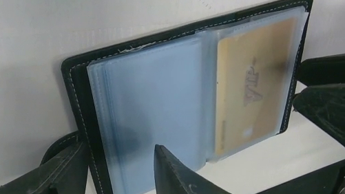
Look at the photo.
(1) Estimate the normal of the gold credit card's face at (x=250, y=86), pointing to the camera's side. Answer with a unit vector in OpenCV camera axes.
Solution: x=0.50, y=0.40, z=-0.76
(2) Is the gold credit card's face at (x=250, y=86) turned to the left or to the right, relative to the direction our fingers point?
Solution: Right.
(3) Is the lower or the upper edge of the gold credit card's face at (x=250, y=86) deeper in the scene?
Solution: Lower.
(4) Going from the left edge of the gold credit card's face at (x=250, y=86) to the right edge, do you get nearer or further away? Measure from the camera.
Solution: Further away.
